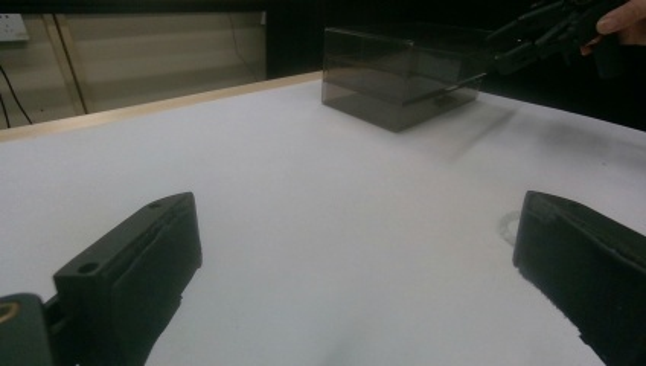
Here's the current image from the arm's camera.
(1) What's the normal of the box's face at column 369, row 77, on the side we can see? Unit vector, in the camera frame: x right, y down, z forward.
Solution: (-0.67, 0.33, -0.66)
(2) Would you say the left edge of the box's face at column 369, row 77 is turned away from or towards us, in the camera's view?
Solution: Away
